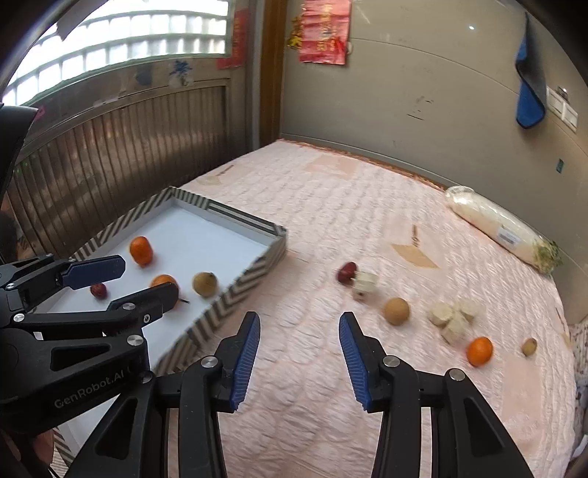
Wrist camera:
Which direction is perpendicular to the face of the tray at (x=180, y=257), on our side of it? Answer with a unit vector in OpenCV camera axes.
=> [0.06, -0.77, -0.64]
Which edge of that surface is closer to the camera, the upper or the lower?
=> the lower edge
